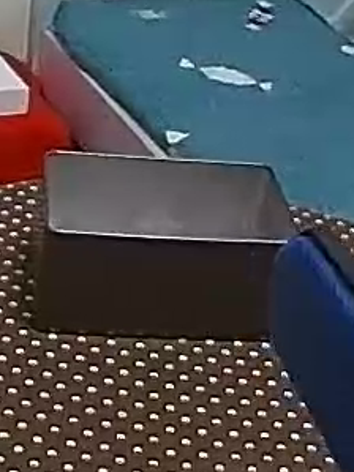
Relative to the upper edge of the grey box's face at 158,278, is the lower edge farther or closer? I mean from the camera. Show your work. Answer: Normal (right, down, forward): (0.13, 0.53, -0.84)
Result: Farther.
